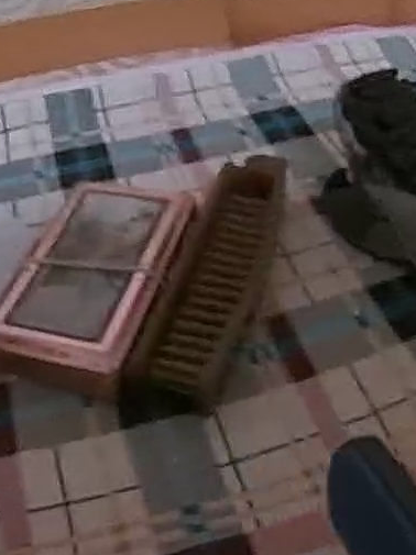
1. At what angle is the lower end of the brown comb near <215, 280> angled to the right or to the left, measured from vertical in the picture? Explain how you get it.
Ends: lower <163, 408>; upper <264, 151>
Result: to the left by 21°
